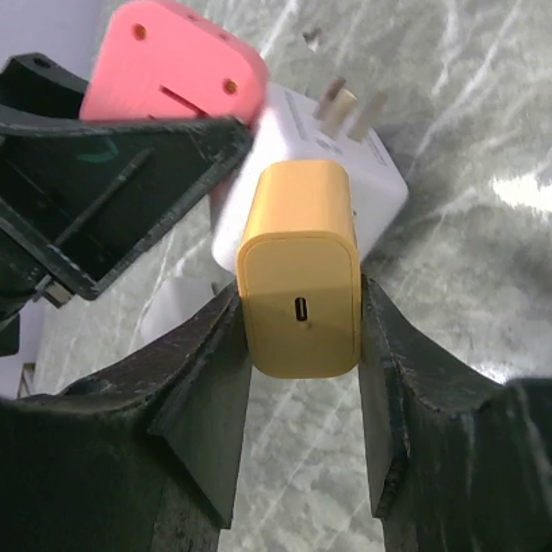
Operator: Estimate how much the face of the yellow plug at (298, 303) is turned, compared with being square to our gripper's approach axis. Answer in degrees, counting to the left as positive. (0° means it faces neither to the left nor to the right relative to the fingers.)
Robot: 1
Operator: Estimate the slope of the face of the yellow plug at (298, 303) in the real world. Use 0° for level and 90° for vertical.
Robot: 60°.
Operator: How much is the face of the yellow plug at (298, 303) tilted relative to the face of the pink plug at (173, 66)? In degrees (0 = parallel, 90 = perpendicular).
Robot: 6°.
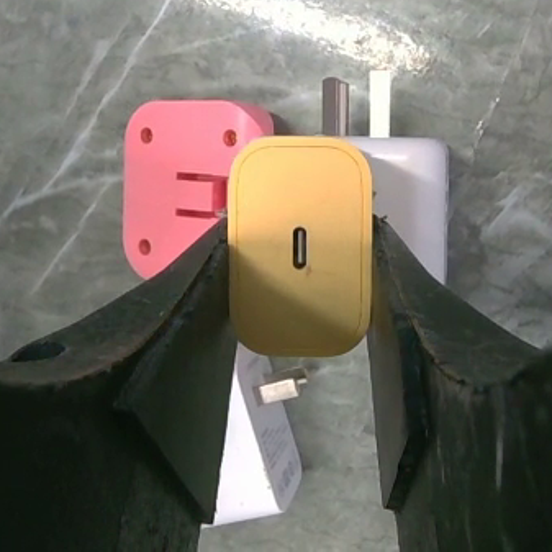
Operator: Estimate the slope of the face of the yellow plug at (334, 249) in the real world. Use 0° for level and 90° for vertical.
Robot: 11°.
